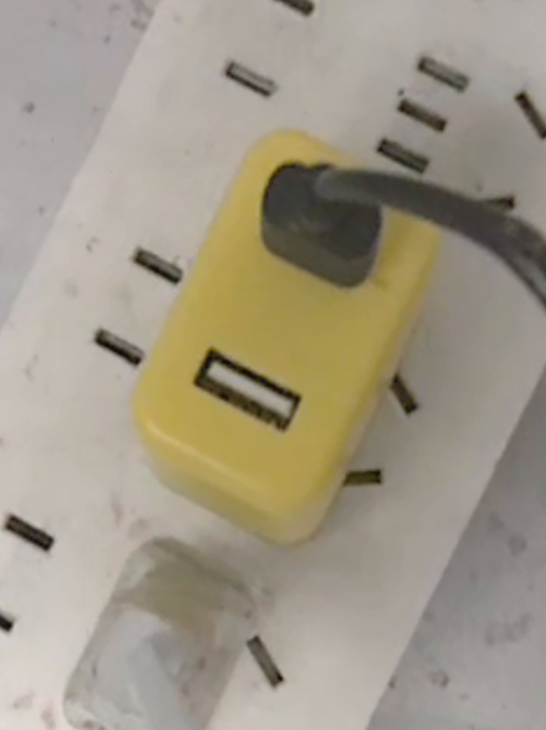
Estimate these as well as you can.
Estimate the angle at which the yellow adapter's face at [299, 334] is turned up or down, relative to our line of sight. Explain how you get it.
Normal (right, down, forward): (-0.05, -0.15, -0.99)
Result: Up by 10 deg
